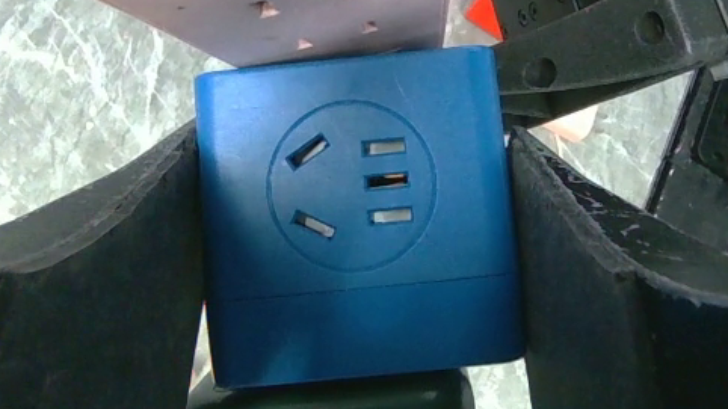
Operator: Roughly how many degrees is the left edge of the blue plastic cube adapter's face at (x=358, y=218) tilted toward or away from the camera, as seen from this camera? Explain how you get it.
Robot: Normal (right, down, forward): (-0.06, 0.01, -1.00)
Result: 4 degrees away.
